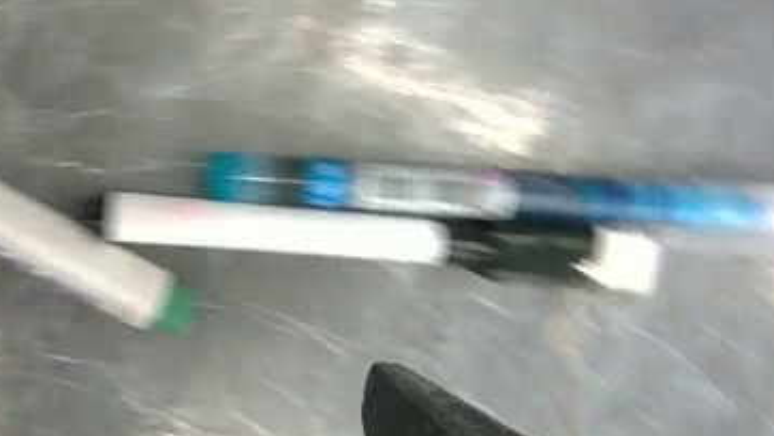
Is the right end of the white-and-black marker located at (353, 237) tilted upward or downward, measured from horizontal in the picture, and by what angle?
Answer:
downward by 5°
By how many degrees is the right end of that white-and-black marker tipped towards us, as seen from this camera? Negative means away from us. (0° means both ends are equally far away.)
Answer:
-18
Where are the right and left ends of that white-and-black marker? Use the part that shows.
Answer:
(659, 264) and (84, 213)
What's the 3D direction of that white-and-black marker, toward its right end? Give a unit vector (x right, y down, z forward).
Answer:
[0.95, 0.10, 0.31]
